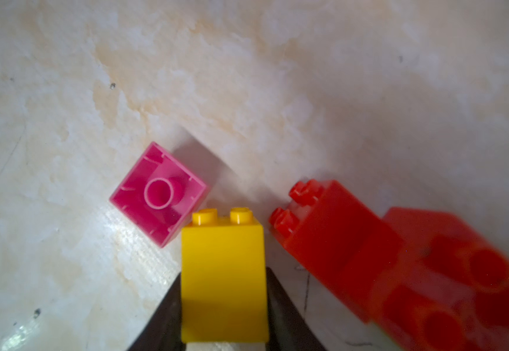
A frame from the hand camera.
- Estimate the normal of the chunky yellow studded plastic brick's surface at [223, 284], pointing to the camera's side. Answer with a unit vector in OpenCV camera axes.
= (0.12, -0.09, -0.99)
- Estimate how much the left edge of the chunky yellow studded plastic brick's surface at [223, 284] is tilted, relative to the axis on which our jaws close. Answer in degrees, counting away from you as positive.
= 1
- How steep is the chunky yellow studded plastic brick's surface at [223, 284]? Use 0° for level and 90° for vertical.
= 2 deg
